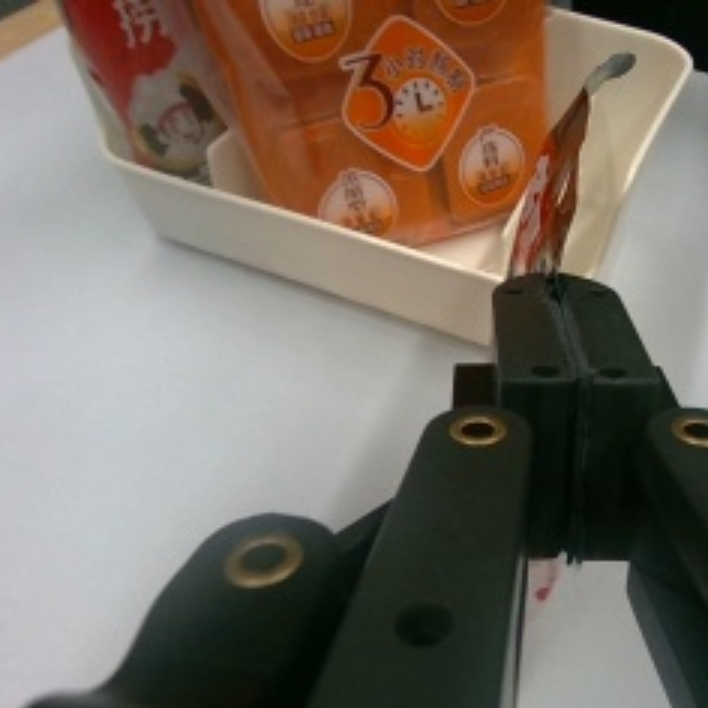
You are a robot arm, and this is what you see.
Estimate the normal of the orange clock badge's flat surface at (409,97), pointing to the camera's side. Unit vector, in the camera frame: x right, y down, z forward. [0.32, 0.45, -0.83]
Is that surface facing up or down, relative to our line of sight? down
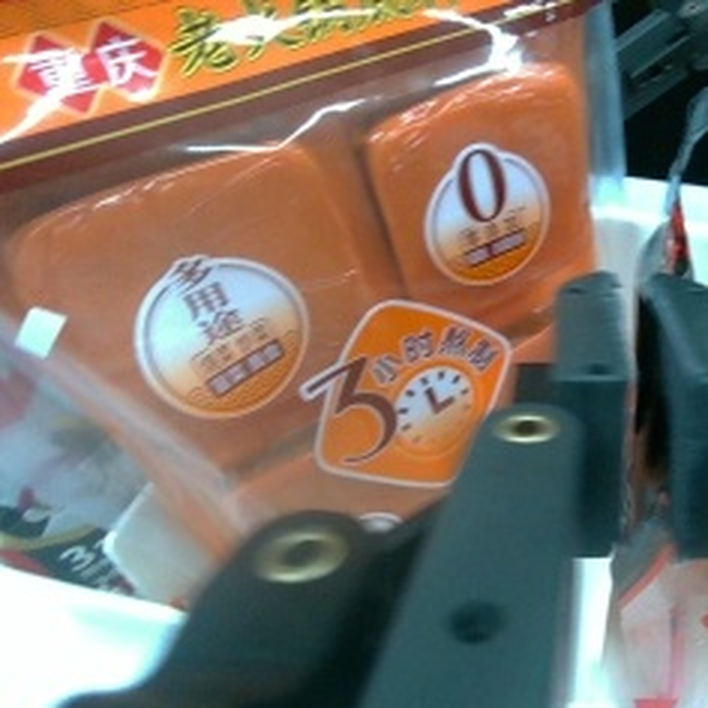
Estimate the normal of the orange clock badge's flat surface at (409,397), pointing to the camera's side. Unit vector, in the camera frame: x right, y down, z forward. [0.33, 0.34, -0.88]
